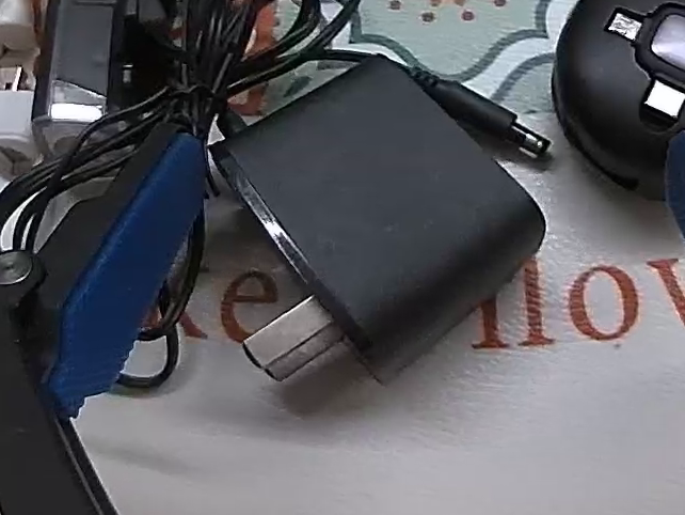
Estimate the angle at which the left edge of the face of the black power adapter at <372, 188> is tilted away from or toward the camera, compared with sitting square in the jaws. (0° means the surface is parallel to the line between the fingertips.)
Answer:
2 deg toward
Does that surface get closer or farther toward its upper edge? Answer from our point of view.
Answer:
farther
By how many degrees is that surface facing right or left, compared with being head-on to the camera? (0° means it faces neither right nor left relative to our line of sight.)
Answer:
2 deg left
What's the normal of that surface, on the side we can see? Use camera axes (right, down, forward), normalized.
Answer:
(-0.08, -0.35, -0.93)
